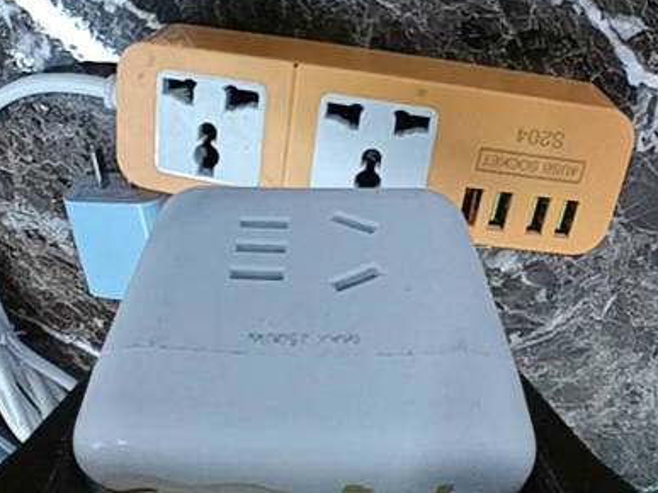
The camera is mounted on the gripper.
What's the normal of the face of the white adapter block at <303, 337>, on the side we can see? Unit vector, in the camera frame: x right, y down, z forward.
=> x=0.04, y=-0.76, z=-0.64
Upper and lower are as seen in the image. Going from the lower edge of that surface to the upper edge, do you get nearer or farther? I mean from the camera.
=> Farther.
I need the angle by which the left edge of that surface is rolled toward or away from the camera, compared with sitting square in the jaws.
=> Toward by 1°.
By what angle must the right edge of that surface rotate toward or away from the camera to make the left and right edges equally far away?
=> Turn it toward the camera by 1°.
